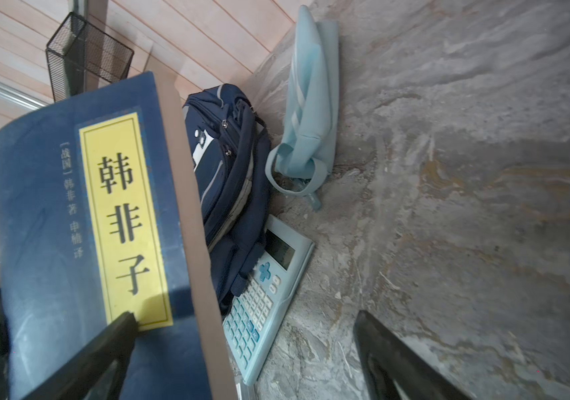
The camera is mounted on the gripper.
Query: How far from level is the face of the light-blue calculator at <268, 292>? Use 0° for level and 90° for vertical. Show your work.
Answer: Normal (right, down, forward): (-0.72, -0.32, -0.61)
Up: (-0.72, -0.31, -0.62)
Result: 1 degree
